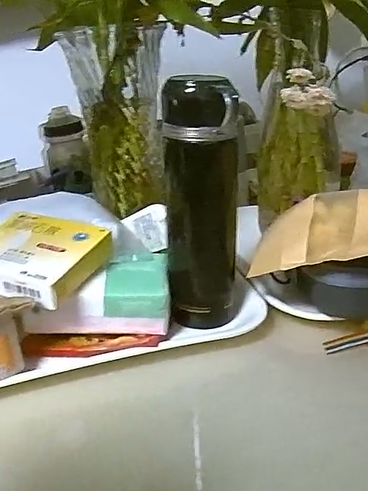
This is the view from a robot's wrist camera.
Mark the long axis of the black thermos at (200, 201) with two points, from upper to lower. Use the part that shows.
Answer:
(194, 75) and (202, 330)
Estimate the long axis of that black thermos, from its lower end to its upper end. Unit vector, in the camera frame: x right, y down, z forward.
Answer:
[-0.03, -0.91, -0.41]
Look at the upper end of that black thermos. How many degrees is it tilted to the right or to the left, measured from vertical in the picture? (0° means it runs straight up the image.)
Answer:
2° left
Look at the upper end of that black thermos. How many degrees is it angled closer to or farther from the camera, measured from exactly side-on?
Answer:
21° closer
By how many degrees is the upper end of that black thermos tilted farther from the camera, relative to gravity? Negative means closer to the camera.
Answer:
0
